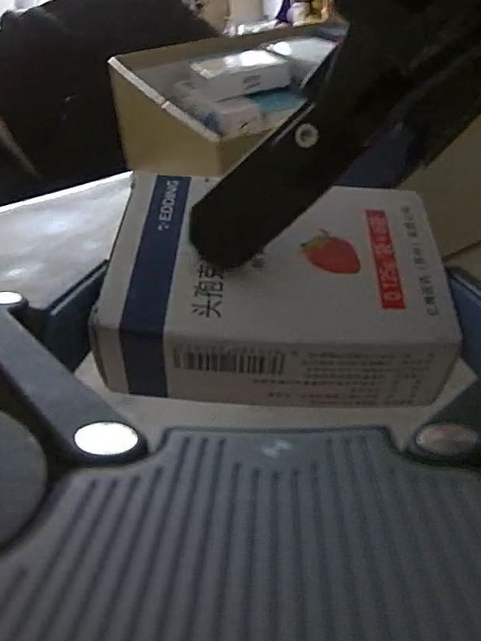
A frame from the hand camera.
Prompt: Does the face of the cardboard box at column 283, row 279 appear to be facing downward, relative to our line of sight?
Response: Nope

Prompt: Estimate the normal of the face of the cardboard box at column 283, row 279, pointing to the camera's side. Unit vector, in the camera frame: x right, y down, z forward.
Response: (0.04, -0.60, -0.80)

